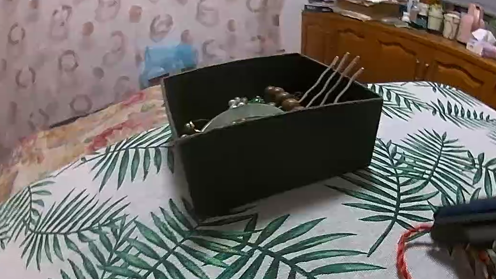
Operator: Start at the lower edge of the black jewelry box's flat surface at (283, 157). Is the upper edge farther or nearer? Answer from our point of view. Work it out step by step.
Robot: Normal (right, down, forward): (0.33, 0.47, -0.82)
Result: nearer
